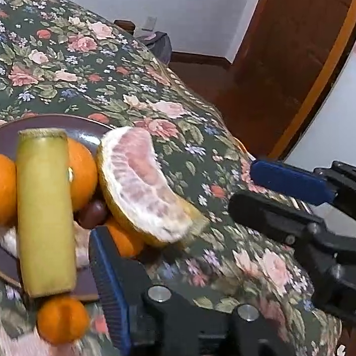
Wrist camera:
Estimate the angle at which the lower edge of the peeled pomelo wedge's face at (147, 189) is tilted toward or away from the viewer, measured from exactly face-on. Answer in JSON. {"direction": "toward", "degrees": 36}
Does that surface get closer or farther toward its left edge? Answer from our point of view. closer
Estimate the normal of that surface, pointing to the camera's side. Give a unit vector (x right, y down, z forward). (0.34, -0.60, -0.72)
